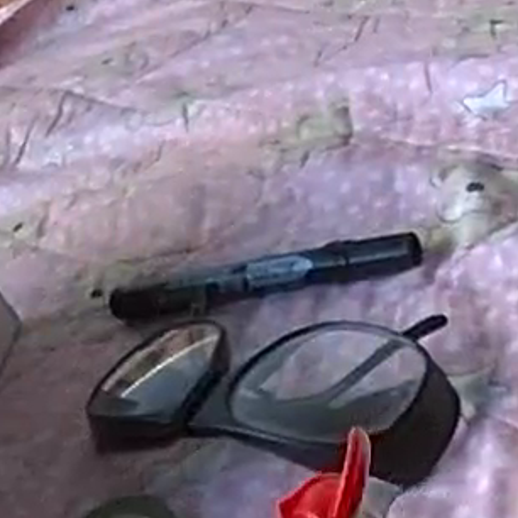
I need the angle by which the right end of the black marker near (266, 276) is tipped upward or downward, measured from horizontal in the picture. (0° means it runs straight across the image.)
upward by 11 degrees
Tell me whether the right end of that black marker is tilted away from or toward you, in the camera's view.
toward me
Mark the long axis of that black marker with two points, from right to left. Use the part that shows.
(423, 247) and (110, 311)
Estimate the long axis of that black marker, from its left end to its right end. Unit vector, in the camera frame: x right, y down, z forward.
x=0.87, y=-0.19, z=-0.46
